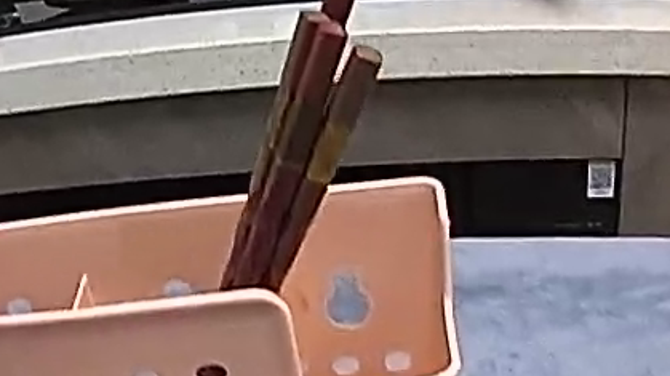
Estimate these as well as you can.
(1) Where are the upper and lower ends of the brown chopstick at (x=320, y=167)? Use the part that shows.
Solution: (x=370, y=46) and (x=269, y=288)
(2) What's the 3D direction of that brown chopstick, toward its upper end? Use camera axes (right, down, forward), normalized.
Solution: (0.35, -0.80, -0.50)
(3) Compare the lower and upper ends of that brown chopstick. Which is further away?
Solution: the lower end
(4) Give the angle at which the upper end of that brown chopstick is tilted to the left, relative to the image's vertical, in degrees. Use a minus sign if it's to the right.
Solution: -23
